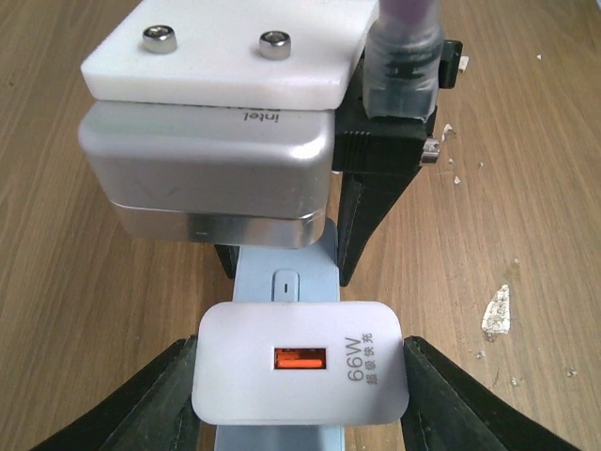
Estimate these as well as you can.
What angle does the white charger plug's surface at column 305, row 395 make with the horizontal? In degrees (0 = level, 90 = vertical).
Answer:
1°
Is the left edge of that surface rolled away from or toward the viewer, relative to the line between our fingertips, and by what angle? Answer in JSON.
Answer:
{"direction": "toward", "degrees": 2}
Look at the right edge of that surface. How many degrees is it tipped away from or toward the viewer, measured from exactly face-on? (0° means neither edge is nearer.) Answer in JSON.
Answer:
{"direction": "away", "degrees": 2}
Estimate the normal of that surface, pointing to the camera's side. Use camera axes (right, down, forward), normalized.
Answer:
x=0.02, y=-0.41, z=-0.91
